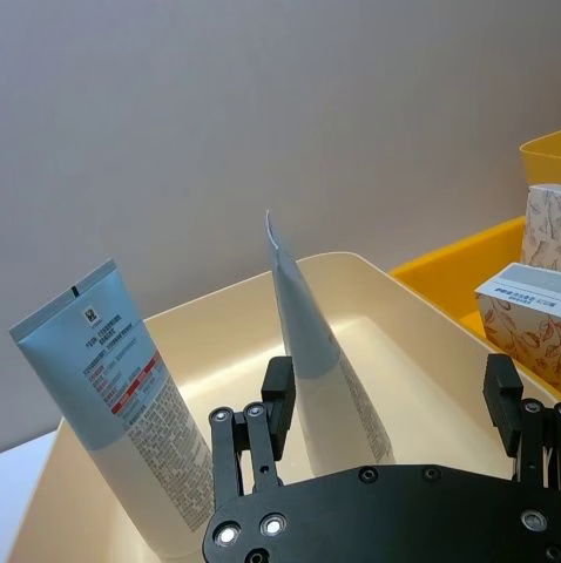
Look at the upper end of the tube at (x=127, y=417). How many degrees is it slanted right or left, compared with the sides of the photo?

29 degrees left

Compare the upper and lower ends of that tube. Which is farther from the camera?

the lower end

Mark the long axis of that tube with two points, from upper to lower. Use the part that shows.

(x=53, y=281) and (x=203, y=551)

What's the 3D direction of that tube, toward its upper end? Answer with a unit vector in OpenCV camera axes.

x=-0.35, y=-0.91, z=-0.23

